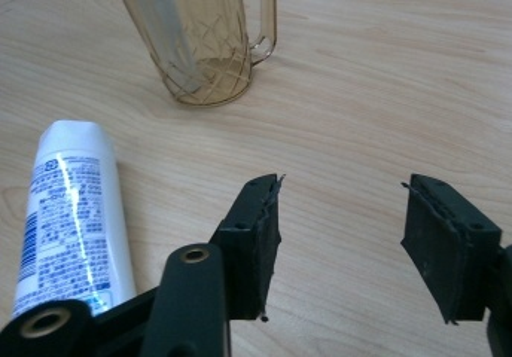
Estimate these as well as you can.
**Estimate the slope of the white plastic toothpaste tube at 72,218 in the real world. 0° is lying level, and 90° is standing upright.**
9 degrees

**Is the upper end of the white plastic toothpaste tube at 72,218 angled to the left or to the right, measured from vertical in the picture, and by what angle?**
0 degrees

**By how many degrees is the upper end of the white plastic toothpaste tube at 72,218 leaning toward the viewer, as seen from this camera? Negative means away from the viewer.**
-31

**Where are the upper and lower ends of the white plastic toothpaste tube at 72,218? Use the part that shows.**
72,120 and 72,320

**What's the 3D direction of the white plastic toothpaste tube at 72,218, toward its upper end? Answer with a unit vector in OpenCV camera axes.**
(-0.26, -0.82, 0.51)

